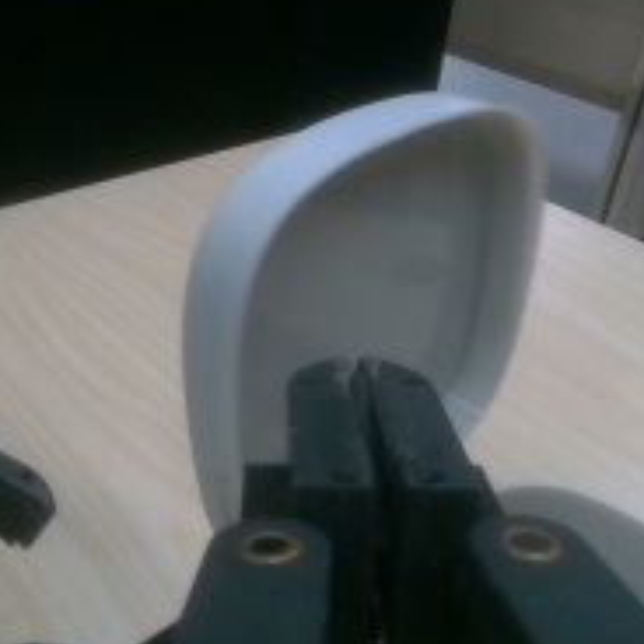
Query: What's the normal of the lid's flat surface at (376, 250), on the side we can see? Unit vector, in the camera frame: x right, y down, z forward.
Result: (0.67, 0.52, -0.53)
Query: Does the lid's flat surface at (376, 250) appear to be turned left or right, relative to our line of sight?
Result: Right.
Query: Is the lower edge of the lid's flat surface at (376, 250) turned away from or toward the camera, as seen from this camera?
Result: Away.
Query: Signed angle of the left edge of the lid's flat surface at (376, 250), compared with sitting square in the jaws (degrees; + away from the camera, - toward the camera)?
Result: -40
